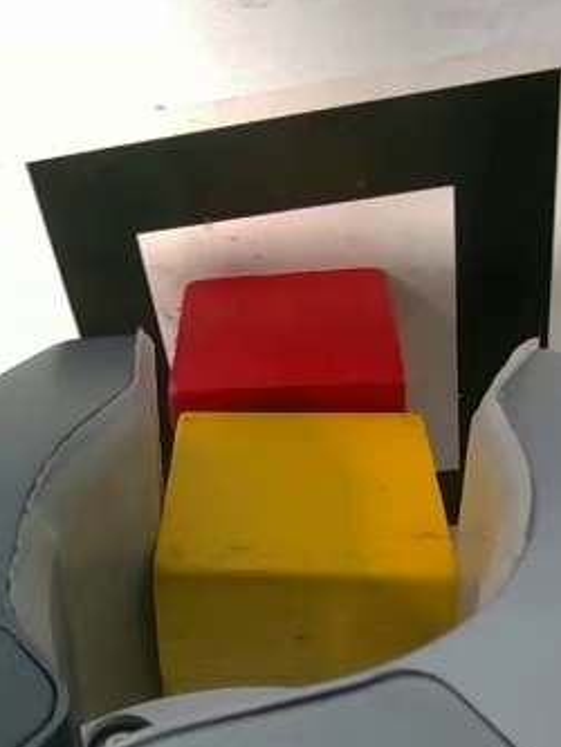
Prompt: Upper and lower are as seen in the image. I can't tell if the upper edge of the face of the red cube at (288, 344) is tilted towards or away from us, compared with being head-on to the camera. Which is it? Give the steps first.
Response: Normal (right, down, forward): [-0.06, -0.83, -0.55]
Result: Away.

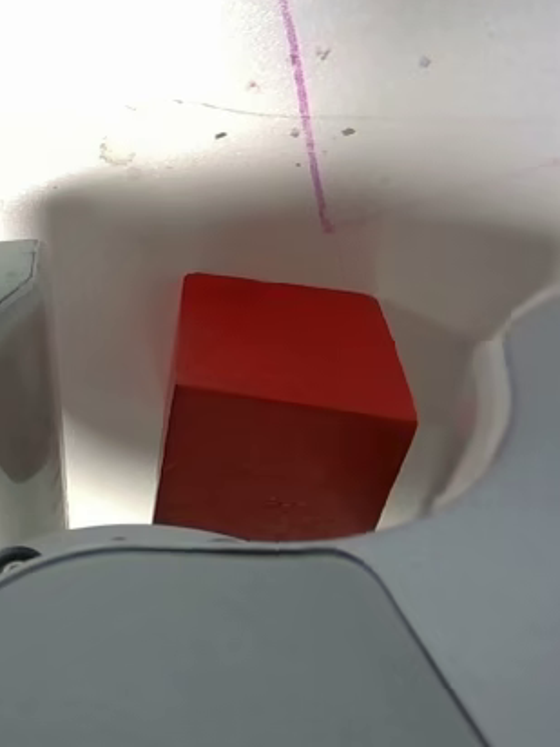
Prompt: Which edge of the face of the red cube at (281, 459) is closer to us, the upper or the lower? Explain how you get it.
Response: Normal (right, down, forward): [0.03, 0.50, -0.87]
Result: Upper.

